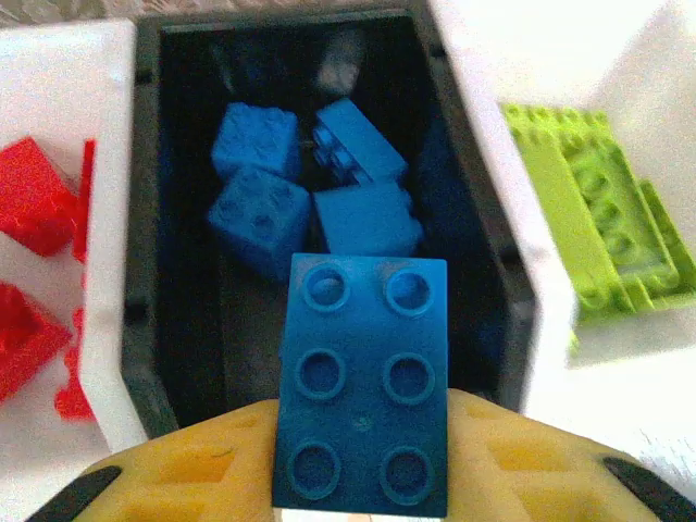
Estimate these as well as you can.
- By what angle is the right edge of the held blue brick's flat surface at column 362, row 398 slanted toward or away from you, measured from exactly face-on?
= 0°
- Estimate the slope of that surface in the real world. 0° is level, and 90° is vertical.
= 11°
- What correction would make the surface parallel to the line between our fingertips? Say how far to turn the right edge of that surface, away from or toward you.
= 0°
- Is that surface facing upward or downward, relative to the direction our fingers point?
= Upward
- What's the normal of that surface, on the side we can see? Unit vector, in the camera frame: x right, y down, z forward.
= (-0.03, -0.23, -0.97)
